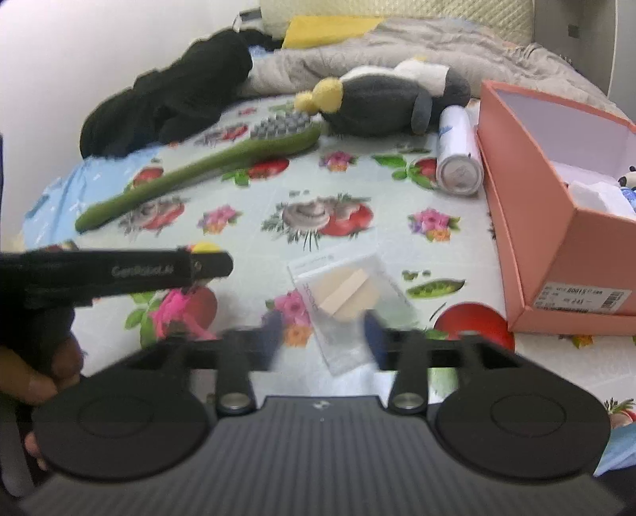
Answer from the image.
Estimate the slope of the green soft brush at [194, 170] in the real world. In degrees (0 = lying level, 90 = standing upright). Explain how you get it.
Ends: right [320, 125]; left [76, 231]
Axis, left to right (right, down, forward): x=0.92, y=-0.38, z=0.14
Up: x=-0.12, y=-0.68, z=-0.73
Result: 3°.
